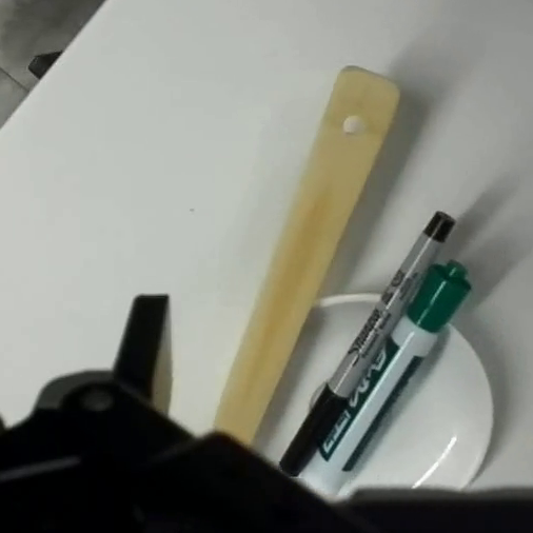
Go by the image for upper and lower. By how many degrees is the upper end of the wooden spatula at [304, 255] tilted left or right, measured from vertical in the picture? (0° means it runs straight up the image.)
Right by 22°.
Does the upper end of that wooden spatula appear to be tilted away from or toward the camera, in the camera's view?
Toward.
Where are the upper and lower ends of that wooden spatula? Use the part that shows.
[376, 74] and [232, 438]
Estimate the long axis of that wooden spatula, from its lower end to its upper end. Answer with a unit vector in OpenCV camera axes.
x=0.33, y=-0.87, z=-0.36
